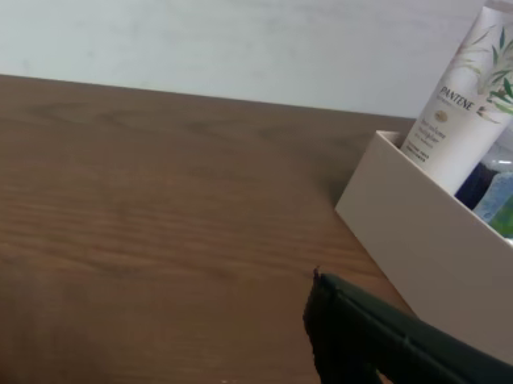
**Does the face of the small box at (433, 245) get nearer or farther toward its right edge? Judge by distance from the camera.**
Nearer

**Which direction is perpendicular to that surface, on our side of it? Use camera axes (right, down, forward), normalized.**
x=-0.91, y=-0.02, z=-0.41

